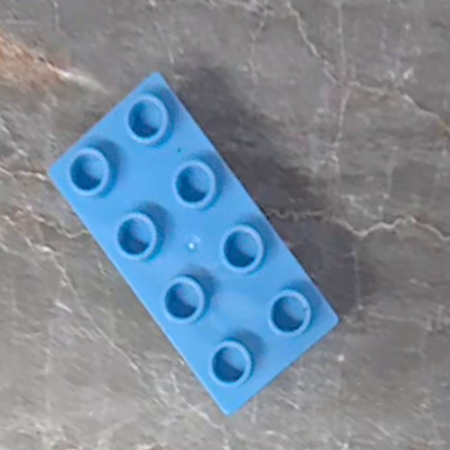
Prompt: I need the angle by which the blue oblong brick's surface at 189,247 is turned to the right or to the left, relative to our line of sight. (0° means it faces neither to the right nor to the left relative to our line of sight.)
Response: 10° left.

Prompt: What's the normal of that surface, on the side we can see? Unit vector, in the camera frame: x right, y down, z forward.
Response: [-0.14, -0.11, -0.98]

